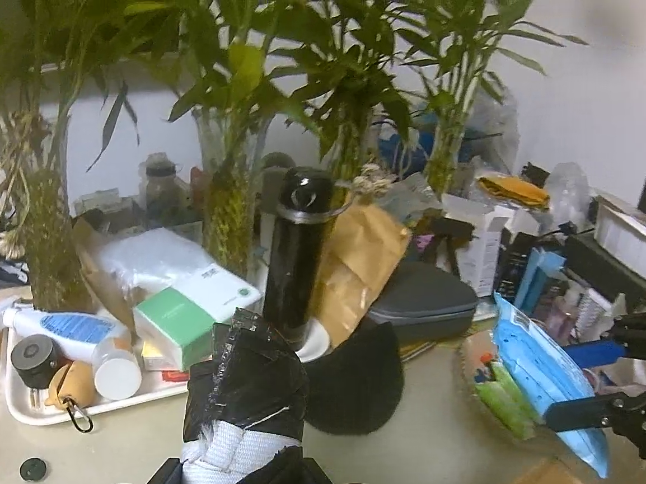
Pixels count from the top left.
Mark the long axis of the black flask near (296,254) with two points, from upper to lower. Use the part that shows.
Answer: (315,168) and (275,341)
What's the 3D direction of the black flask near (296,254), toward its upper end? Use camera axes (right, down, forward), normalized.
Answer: [0.24, -0.90, -0.37]
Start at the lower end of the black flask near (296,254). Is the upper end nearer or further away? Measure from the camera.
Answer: nearer
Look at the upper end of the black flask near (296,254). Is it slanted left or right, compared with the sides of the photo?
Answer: right
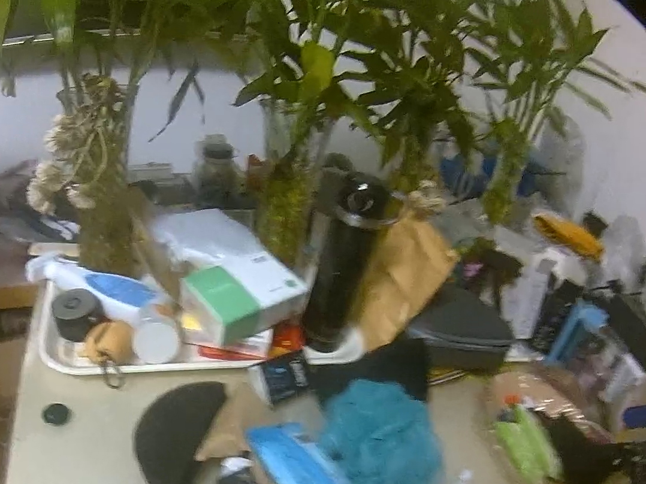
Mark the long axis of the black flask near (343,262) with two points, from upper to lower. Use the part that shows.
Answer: (368,175) and (314,349)
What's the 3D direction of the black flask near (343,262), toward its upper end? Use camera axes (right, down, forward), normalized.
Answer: [0.26, -0.88, -0.40]
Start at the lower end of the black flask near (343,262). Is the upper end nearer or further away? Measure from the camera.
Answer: nearer
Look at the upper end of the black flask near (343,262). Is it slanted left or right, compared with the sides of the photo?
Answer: right
